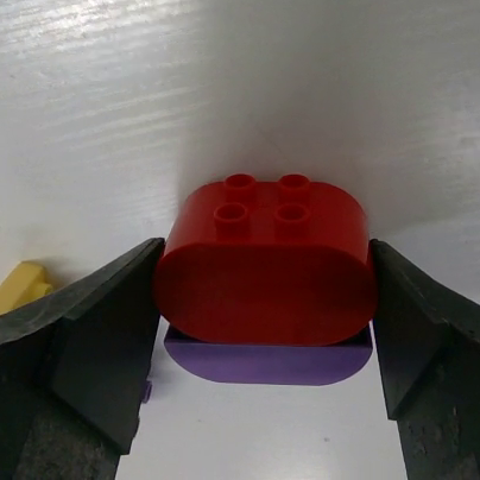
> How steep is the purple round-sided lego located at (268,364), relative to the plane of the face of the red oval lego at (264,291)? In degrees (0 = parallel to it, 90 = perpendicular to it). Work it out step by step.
Ends: right (373,368); left (162,359)
Axis, left to right (right, down, forward): x=0.99, y=0.03, z=-0.16
Other normal: x=-0.15, y=0.57, z=-0.81
Result: 0°
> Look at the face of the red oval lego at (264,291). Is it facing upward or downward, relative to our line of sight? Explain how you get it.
Normal (right, down, forward): x=-0.15, y=0.57, z=-0.81
Result: Down
